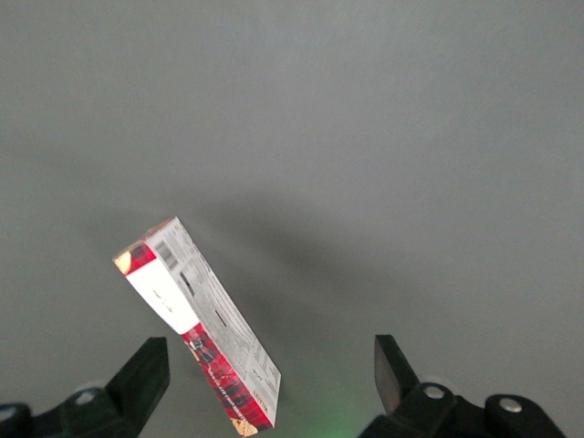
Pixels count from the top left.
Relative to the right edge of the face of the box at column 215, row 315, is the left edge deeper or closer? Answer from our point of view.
closer
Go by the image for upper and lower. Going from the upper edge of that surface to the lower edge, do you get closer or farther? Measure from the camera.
closer
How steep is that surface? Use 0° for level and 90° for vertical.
88°
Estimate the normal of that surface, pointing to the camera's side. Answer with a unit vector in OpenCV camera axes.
x=0.87, y=-0.46, z=-0.18
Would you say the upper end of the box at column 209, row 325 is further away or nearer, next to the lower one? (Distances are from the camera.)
nearer
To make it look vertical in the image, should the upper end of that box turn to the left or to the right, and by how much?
turn it right by 35°
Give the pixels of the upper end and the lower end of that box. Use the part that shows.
column 145, row 232 and column 277, row 422
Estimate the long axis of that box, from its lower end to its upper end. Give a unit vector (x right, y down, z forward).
x=-0.50, y=-0.85, z=-0.19
